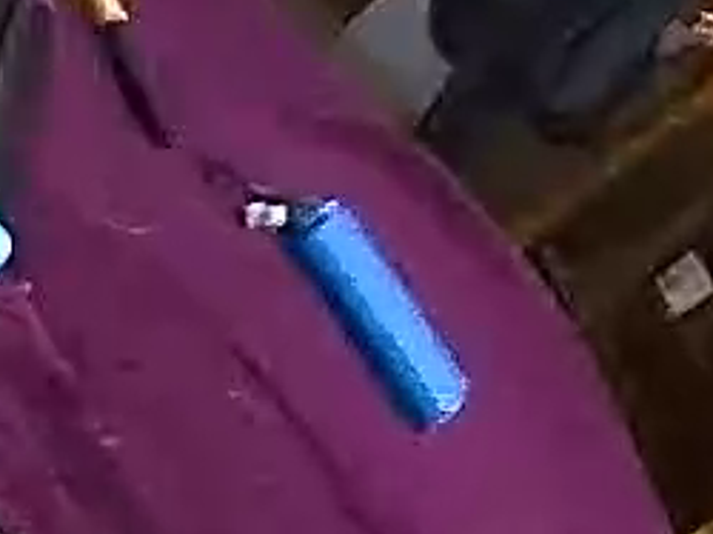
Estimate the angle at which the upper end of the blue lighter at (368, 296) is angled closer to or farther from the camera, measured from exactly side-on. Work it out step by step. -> Ends: upper (280, 178); lower (452, 418)
Axis, lower to upper (right, down, forward): [-0.60, -0.80, 0.02]
Result: 0 deg
